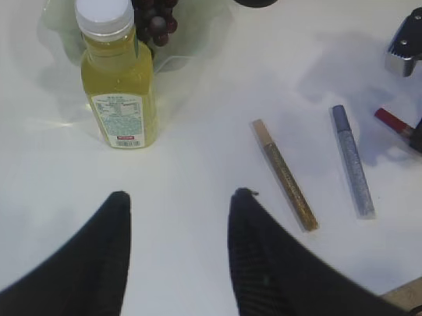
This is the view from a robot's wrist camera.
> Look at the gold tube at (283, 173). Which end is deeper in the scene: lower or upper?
The upper end
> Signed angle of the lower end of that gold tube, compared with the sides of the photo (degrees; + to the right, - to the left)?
27
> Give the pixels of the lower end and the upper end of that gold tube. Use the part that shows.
(312, 230) and (256, 120)
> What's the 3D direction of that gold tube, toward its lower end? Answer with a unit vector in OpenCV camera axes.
x=0.37, y=0.88, z=-0.31
